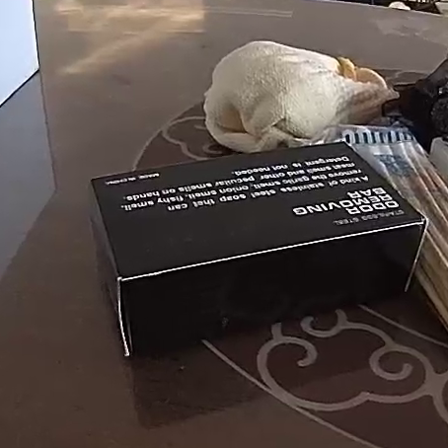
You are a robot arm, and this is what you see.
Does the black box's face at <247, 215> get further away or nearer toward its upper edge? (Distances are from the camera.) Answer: further away
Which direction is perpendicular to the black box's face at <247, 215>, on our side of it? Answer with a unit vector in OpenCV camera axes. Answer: [0.02, -0.81, -0.59]
